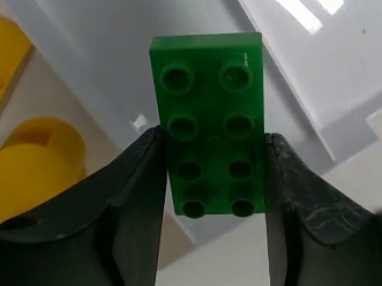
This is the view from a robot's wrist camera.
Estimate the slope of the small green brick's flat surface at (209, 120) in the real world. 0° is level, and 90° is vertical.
10 degrees

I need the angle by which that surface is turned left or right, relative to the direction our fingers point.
right by 2 degrees

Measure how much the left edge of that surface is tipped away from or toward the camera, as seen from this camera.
away by 1 degree

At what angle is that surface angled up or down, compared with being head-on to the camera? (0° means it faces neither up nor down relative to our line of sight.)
down by 31 degrees

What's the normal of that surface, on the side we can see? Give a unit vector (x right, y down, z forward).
(-0.05, 0.56, -0.83)

